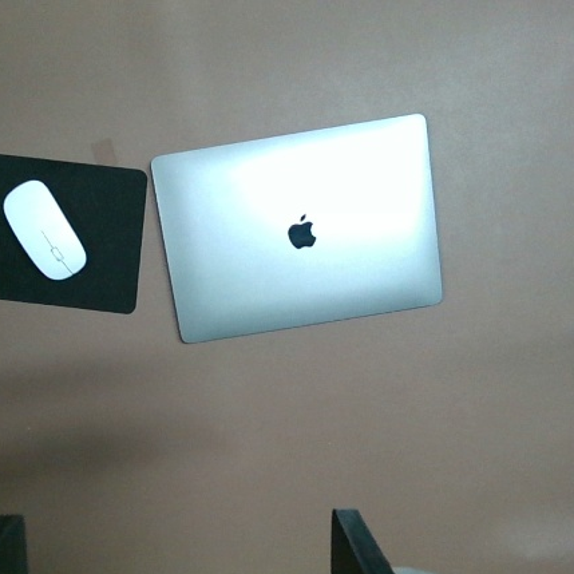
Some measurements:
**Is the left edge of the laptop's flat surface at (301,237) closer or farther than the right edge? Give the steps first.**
Normal (right, down, forward): x=0.13, y=0.08, z=-0.99
Result: closer

